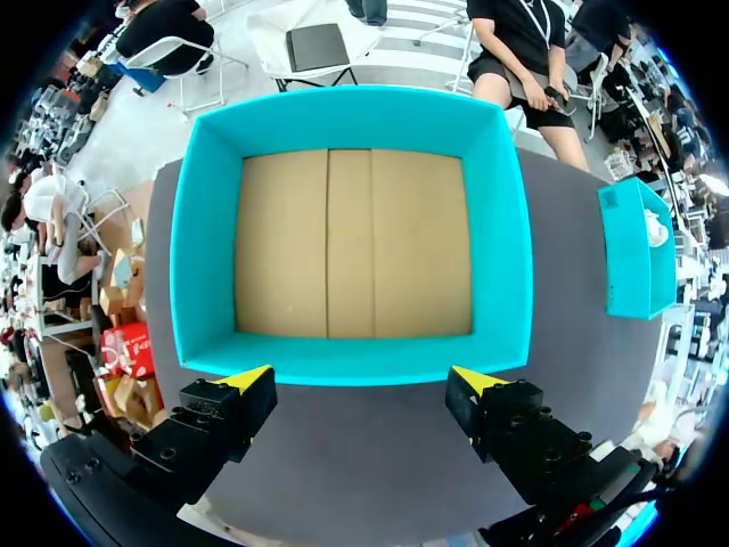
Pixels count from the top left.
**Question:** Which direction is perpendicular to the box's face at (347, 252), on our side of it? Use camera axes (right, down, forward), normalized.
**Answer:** x=0.02, y=-0.02, z=-1.00

